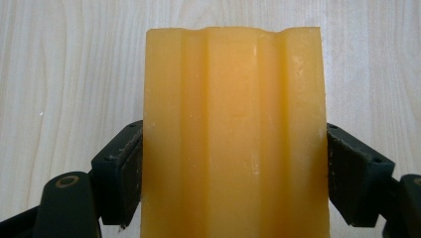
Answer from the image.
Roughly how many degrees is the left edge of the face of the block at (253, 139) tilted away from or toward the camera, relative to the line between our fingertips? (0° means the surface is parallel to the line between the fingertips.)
2 degrees toward
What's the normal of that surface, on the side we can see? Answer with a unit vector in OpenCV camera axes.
x=0.04, y=-0.06, z=-1.00
